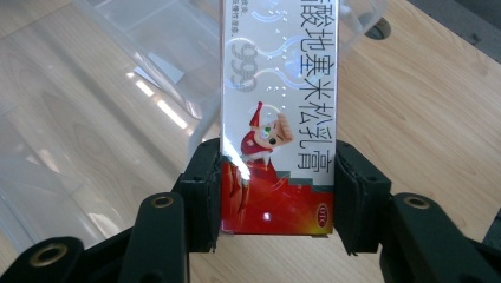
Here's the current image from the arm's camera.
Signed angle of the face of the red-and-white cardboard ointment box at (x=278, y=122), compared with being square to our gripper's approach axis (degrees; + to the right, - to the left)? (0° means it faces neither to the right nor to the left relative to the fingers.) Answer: -2
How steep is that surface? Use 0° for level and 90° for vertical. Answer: 21°
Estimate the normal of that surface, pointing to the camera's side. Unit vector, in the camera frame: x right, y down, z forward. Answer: x=-0.02, y=-0.01, z=-1.00
